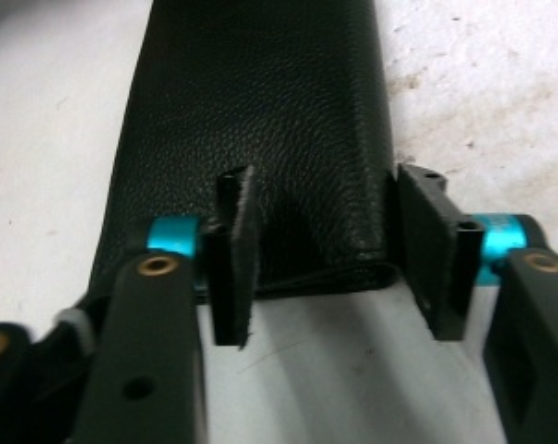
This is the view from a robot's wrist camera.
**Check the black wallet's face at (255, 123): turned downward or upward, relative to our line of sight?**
Upward.

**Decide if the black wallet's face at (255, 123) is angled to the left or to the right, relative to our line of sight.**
To the left.

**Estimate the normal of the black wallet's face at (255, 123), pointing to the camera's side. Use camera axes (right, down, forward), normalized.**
[-0.34, -0.42, -0.84]

